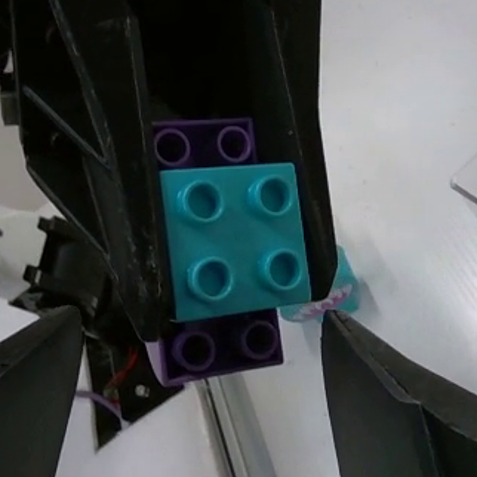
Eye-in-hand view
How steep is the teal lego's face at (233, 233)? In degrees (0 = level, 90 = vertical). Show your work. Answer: Normal (right, down, forward): [0.31, -0.11, -0.95]
Up: [-0.57, -0.46, -0.68]
Result: 59°
